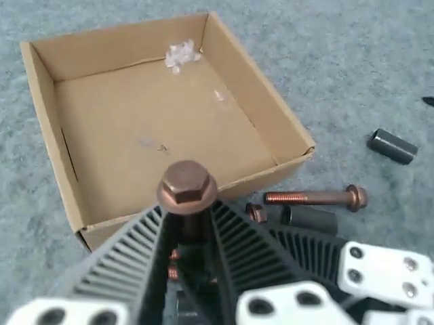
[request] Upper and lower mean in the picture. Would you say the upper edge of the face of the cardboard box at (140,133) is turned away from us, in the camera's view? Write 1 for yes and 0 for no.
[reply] 1
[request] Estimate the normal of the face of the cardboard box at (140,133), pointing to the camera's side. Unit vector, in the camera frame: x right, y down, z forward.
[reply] x=0.14, y=-0.51, z=-0.85
